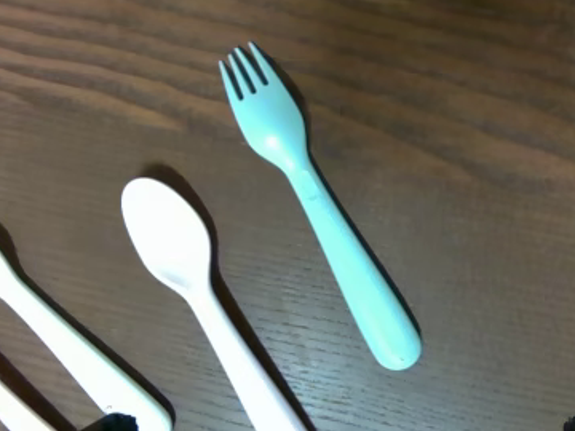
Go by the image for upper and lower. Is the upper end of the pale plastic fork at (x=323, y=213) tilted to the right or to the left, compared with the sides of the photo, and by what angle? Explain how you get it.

Ends: upper (x=234, y=50); lower (x=407, y=367)
Result: 29 deg to the left

